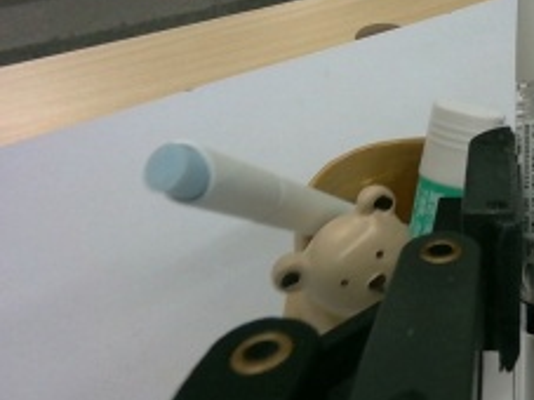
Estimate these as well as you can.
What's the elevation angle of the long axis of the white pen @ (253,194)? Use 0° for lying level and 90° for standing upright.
46°

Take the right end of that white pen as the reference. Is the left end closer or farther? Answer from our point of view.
closer

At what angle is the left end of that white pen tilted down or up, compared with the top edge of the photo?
16° up

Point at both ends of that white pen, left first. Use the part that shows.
(147,163) and (347,220)

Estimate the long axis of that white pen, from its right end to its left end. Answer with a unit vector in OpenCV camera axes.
(-0.75, -0.24, -0.62)

